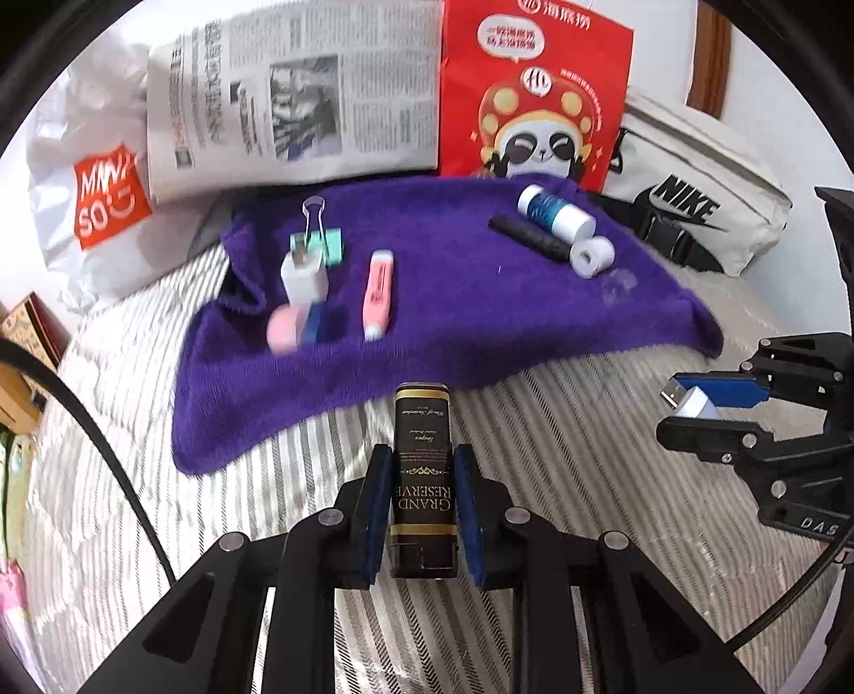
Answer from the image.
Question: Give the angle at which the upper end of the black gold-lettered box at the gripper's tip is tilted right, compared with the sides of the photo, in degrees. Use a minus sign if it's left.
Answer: 0

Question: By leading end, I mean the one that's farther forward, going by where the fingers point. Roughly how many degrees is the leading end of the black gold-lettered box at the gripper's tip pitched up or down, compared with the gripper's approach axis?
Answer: up by 45 degrees

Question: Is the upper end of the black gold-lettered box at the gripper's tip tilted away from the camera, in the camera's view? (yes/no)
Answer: yes

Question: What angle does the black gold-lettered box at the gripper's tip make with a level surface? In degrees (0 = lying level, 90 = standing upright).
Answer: 8 degrees

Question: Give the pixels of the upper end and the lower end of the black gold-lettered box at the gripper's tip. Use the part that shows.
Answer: (x=422, y=383) and (x=423, y=579)

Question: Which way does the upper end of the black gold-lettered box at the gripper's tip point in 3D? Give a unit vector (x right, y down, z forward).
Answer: (-0.01, -0.83, 0.56)

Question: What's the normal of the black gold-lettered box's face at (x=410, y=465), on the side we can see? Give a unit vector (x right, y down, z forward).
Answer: (-0.01, -0.57, -0.82)

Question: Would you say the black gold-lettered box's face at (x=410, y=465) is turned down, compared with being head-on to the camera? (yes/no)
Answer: no

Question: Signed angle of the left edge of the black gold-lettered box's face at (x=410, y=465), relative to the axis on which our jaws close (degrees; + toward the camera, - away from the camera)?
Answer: -2

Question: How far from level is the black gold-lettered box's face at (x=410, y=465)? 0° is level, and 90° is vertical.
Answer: 7 degrees

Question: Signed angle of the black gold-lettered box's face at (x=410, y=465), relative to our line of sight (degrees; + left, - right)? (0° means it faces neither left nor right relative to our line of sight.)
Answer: 3

